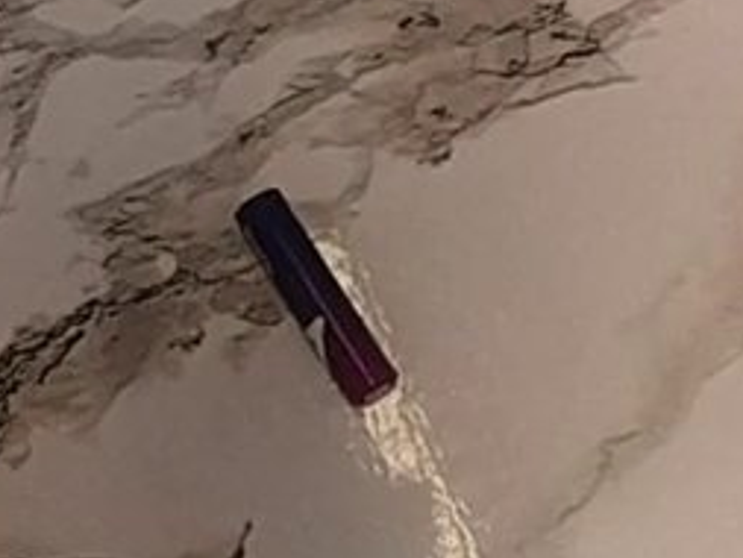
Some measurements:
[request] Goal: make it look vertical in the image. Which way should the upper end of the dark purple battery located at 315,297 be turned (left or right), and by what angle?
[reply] Turn it right by 31°
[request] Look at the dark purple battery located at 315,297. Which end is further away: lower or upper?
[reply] Upper
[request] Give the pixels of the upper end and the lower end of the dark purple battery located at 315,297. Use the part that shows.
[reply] 254,195 and 376,398
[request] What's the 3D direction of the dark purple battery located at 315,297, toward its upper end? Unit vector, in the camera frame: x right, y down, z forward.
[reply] (-0.52, -0.84, 0.16)
